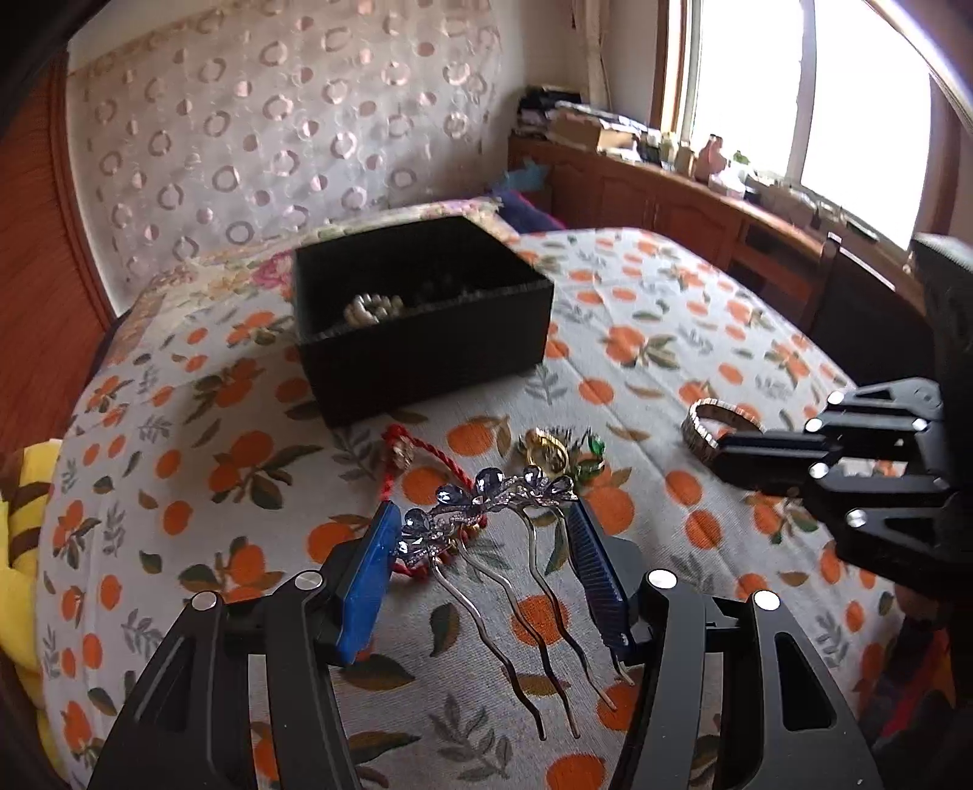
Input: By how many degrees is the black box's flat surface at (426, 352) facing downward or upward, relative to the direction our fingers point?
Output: Down by 33°
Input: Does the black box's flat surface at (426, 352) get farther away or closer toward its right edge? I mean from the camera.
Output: Farther away
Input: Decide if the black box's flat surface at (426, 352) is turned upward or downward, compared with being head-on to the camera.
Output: Down
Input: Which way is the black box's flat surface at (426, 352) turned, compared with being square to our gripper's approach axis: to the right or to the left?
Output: Right
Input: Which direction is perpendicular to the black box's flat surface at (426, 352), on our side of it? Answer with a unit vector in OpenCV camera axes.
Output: (0.42, 0.65, -0.63)
